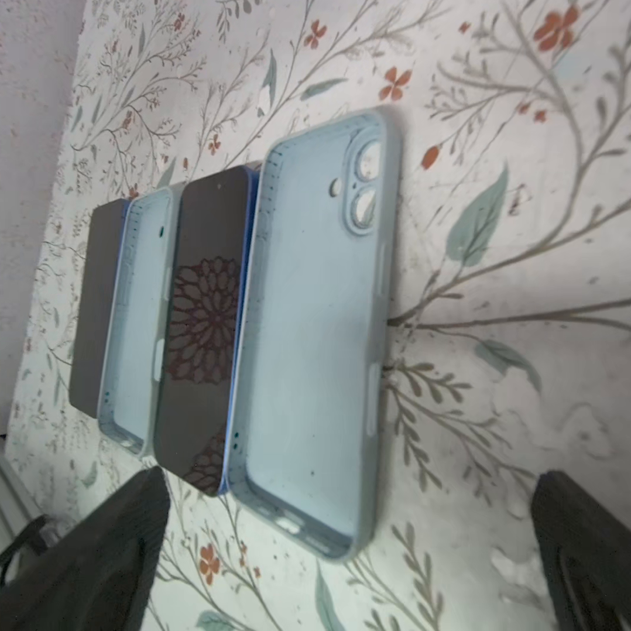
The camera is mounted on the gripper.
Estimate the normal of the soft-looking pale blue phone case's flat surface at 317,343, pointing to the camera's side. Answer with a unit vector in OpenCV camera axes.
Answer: x=-0.71, y=-0.07, z=-0.70
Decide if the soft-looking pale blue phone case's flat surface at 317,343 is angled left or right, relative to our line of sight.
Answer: Left.
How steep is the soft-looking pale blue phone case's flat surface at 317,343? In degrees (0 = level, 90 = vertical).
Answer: 2°.
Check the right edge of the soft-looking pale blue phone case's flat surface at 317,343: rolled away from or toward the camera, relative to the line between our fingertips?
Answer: Toward the camera.
